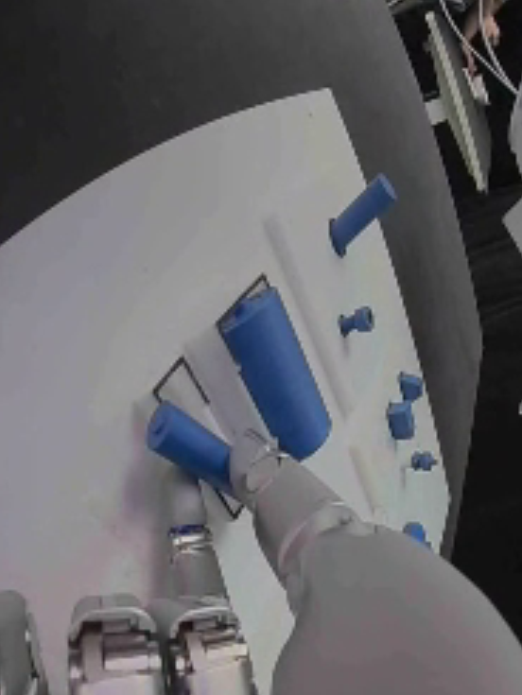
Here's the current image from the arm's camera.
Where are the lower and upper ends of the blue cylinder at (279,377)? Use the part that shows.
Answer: (314,451) and (242,302)
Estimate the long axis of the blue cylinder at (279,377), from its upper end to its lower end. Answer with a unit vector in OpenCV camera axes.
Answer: (0.51, 0.83, 0.21)
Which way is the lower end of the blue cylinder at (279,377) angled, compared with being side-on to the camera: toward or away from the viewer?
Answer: Away.
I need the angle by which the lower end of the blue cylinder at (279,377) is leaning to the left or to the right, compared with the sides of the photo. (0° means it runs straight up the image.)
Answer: Right by 26 degrees.
